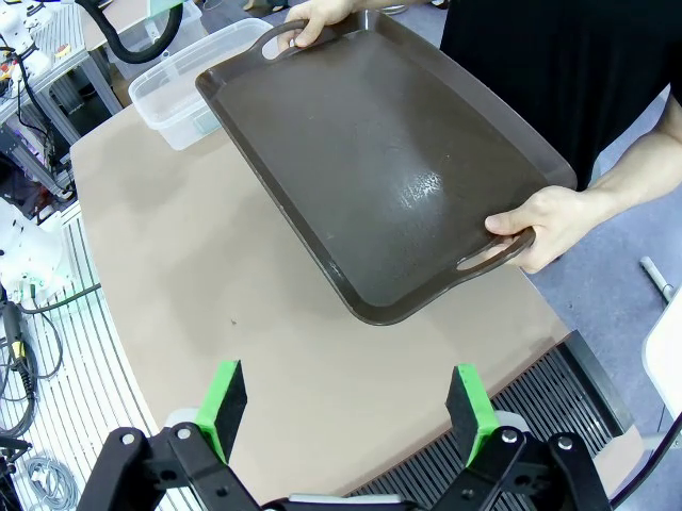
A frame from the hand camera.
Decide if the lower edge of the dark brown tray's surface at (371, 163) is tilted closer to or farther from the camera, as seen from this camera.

closer

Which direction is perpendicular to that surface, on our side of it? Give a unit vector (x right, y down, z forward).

[-0.04, -0.39, -0.92]

